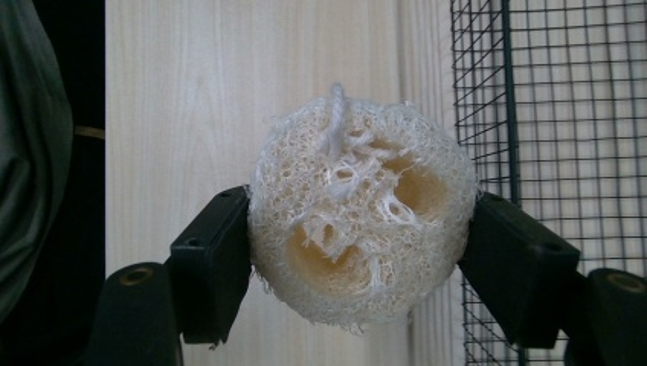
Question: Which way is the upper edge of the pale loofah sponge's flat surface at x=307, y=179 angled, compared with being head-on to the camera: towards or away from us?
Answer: Towards us.

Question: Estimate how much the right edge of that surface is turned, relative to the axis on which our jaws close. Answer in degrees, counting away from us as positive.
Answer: 1

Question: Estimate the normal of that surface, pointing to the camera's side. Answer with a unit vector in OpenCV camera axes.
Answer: x=0.03, y=0.24, z=-0.97

